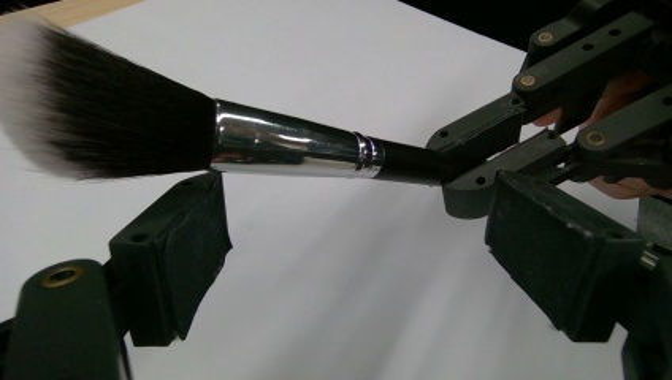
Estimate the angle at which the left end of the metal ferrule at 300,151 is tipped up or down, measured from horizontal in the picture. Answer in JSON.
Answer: {"direction": "up", "degrees": 6}
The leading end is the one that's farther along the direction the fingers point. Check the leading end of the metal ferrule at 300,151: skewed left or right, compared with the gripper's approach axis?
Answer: right
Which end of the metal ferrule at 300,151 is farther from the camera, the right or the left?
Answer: the right end
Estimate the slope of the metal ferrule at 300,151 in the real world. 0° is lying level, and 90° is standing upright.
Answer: 16°
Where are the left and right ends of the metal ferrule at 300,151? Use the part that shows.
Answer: 212,142 and 383,160
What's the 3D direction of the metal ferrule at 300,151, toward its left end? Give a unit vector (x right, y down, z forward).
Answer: [-0.87, -0.04, -0.49]
